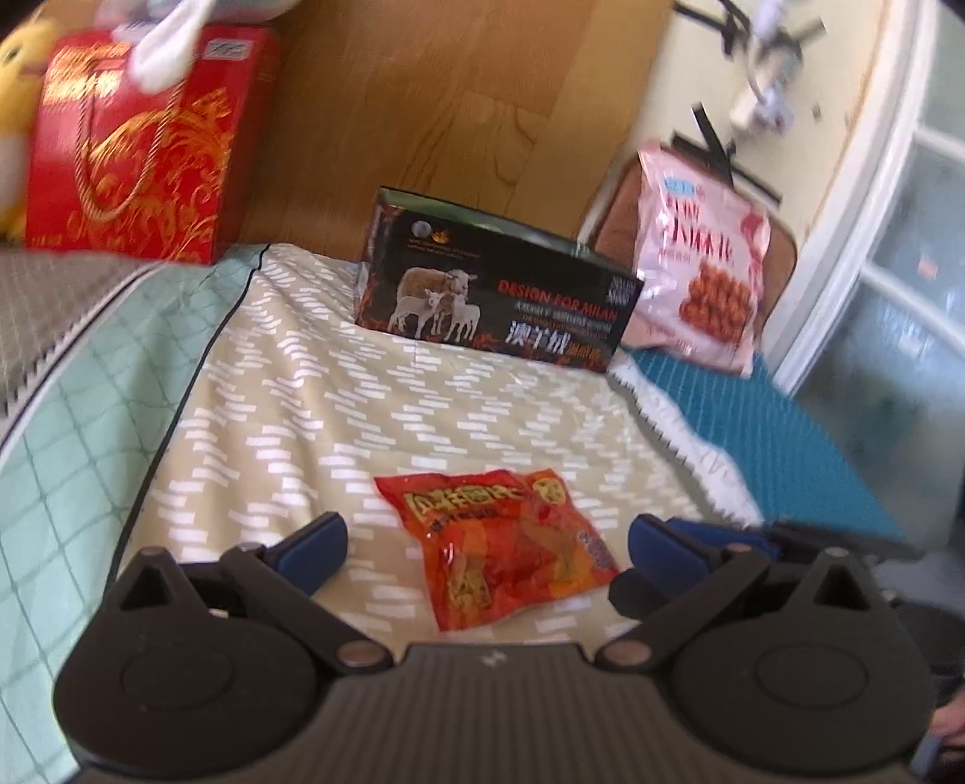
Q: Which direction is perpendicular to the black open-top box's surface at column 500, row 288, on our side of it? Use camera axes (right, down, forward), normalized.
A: (0.27, 0.52, -0.81)
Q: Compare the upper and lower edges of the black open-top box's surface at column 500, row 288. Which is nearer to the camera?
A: the upper edge
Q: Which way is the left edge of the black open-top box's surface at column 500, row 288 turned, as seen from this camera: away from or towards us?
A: towards us
